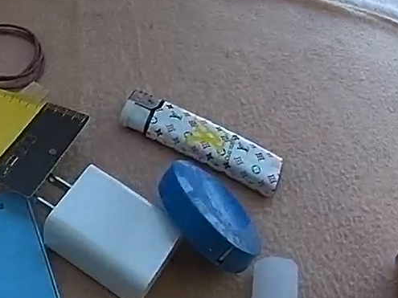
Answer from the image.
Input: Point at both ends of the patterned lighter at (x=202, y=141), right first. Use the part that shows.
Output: (x=279, y=182) and (x=122, y=105)
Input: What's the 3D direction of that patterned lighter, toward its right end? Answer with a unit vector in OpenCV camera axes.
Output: x=0.92, y=0.39, z=-0.06
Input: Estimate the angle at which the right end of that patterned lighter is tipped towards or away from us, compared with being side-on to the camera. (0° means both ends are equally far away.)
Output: 4 deg towards.
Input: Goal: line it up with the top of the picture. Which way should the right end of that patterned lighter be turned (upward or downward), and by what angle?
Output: Turn it 26 deg up.
